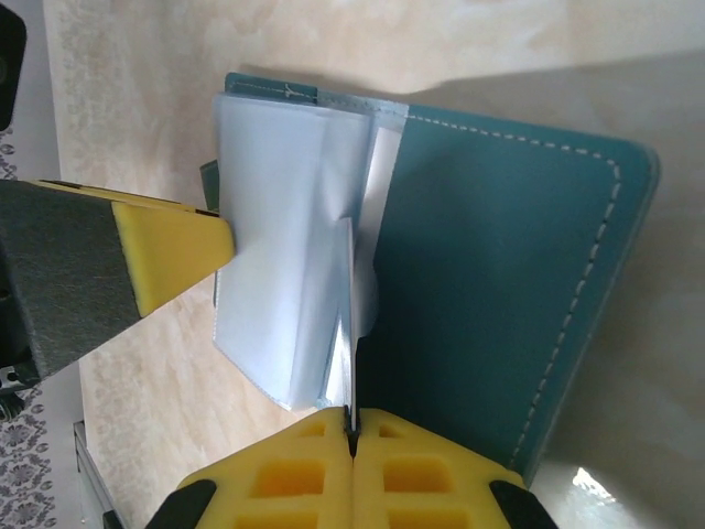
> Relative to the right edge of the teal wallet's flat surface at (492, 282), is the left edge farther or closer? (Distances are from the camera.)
Farther.
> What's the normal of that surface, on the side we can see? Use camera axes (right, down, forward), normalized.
(-0.77, 0.04, -0.64)
